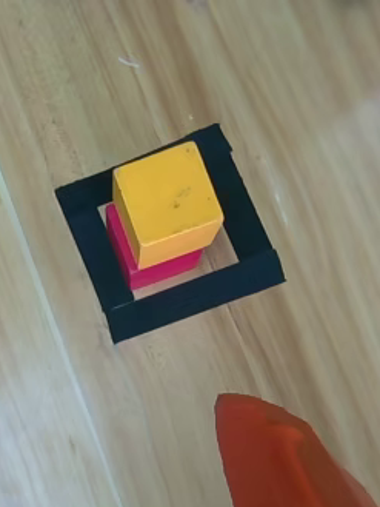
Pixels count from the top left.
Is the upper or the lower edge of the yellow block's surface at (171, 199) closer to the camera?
Lower
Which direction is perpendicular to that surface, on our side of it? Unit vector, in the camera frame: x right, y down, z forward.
x=0.11, y=-0.29, z=-0.95
